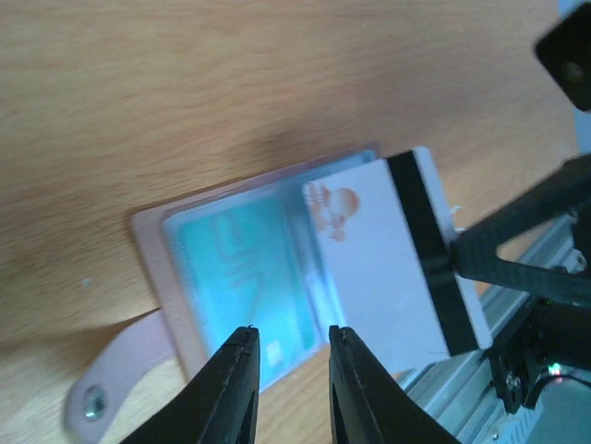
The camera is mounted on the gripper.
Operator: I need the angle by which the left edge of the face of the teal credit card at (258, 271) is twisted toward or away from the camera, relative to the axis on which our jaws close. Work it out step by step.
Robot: Normal (right, down, forward): x=0.59, y=-0.03, z=-0.81
Line between the fingertips: x=1.00, y=0.01, z=-0.01
Result: 37° toward the camera
